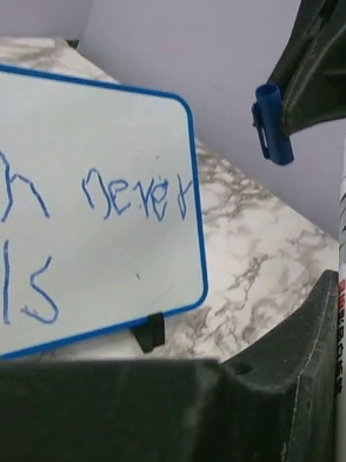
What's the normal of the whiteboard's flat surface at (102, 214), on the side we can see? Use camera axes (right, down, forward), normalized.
x=0.54, y=-0.03, z=-0.84
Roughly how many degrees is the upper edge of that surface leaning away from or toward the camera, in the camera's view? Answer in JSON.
{"direction": "away", "degrees": 4}
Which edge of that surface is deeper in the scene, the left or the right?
Right
